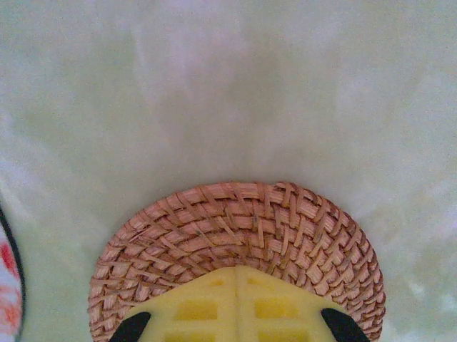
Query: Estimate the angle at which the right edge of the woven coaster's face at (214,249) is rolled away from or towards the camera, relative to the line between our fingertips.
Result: Away by 1°.
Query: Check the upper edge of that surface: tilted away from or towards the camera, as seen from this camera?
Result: Towards.
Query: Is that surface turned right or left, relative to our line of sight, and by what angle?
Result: Left by 3°.
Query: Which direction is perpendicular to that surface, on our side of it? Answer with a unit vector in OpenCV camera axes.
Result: (0.00, 0.24, -0.97)
